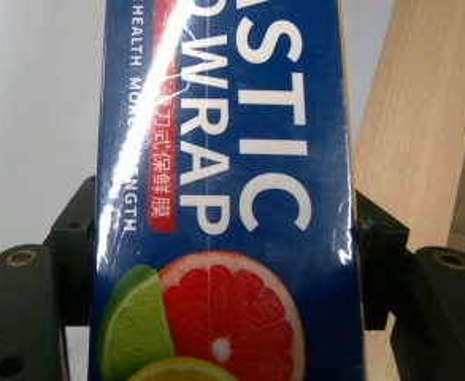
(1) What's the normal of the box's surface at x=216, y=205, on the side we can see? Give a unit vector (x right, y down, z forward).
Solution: x=0.15, y=-0.20, z=-0.97
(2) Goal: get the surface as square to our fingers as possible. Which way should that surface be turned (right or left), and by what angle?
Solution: Turn it right by 1°
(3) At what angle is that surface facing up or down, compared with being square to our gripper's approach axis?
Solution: Up by 30°
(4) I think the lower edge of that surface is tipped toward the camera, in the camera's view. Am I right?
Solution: Yes
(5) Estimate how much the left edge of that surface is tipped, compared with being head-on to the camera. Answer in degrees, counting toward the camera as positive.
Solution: 6
